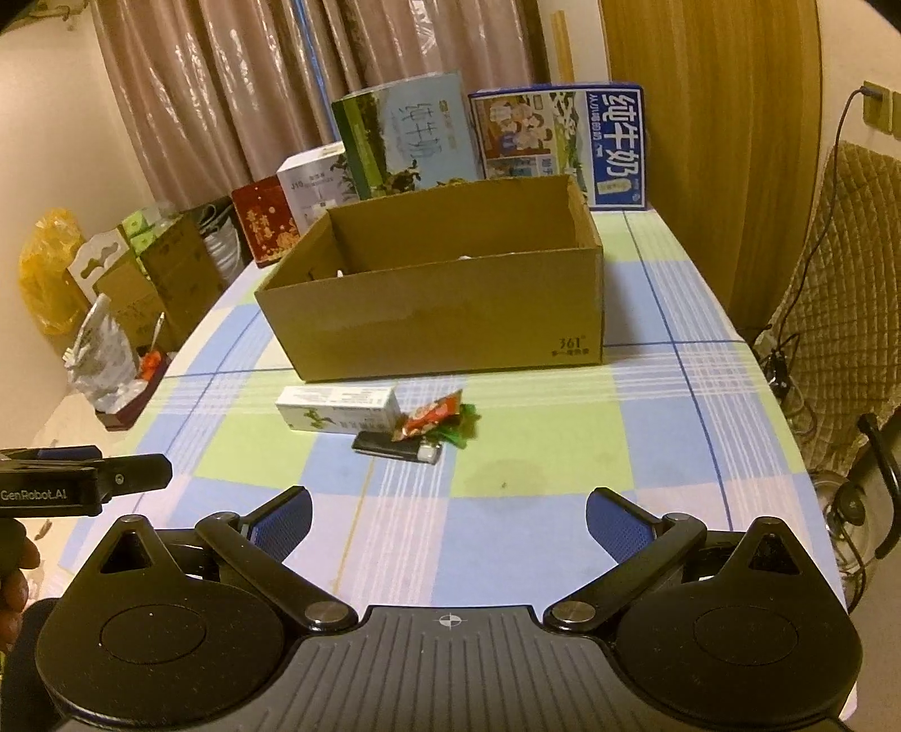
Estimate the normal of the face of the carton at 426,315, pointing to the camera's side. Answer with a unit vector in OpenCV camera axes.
x=-0.12, y=0.69, z=-0.71

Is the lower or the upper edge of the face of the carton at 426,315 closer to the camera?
the upper edge

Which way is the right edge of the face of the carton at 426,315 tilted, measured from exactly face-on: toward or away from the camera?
toward the camera

